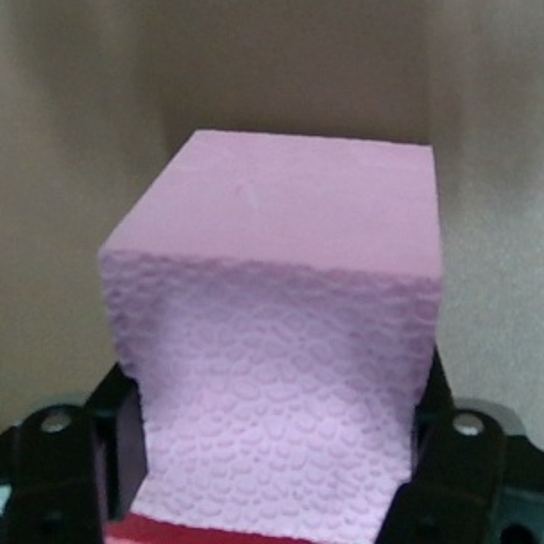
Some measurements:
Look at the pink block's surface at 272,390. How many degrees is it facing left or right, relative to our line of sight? Left by 13 degrees
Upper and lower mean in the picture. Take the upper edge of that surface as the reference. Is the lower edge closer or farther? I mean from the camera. Farther
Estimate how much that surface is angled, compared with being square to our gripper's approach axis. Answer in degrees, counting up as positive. -15
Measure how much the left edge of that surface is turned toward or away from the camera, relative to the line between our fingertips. Away by 6 degrees
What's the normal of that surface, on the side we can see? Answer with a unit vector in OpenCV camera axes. (-0.17, 0.53, -0.83)
